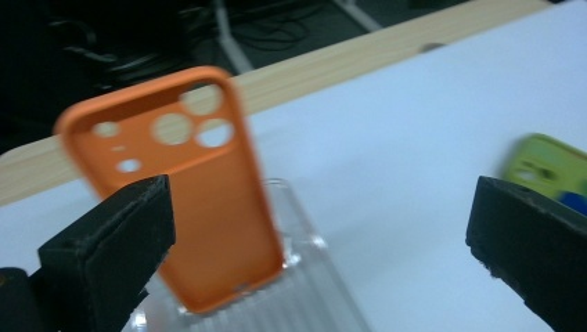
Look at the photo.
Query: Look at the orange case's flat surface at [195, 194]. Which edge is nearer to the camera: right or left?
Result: the left edge
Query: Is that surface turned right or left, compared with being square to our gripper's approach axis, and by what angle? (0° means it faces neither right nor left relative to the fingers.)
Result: 23° right
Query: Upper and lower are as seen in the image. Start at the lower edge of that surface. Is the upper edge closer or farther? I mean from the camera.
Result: closer
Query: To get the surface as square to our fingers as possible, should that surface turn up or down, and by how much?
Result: turn it 14° up
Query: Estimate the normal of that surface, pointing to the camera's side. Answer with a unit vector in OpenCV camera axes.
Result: x=0.38, y=0.49, z=-0.78
